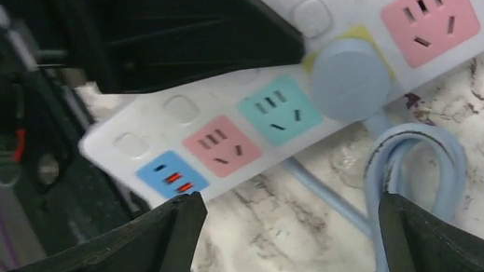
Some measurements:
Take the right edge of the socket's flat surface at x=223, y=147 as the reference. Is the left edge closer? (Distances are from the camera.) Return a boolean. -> False
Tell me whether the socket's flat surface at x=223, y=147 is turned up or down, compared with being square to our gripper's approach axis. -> Up
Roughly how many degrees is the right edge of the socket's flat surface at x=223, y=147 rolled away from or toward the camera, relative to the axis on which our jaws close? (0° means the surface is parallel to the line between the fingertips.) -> Toward by 2 degrees
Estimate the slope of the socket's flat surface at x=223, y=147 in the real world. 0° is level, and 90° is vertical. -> 42 degrees
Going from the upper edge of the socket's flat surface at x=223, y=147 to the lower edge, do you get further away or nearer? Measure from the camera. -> Further away
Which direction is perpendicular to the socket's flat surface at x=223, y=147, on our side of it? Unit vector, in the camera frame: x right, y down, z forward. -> x=-0.16, y=0.59, z=-0.79
